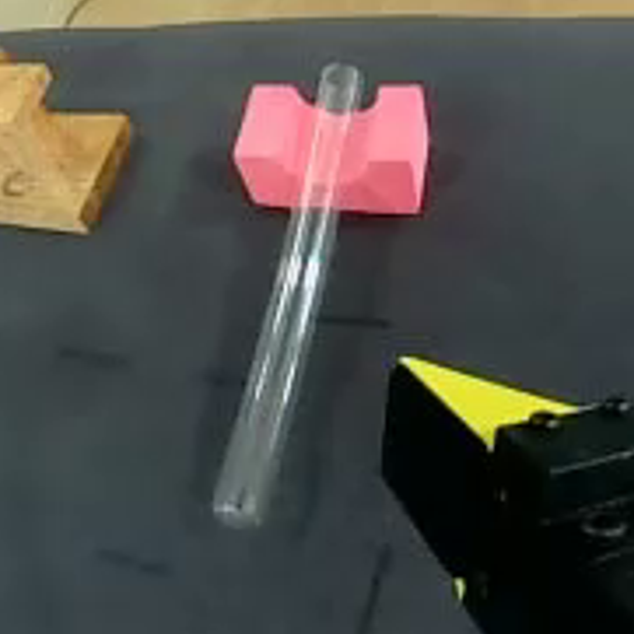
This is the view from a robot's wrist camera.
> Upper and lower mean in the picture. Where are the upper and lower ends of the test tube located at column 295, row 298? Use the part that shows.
column 342, row 65 and column 234, row 526
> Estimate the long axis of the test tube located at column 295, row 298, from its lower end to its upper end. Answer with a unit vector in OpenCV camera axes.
[0.20, -0.94, 0.28]
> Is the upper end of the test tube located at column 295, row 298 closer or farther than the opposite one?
farther
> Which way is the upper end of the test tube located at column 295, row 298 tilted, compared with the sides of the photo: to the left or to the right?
right
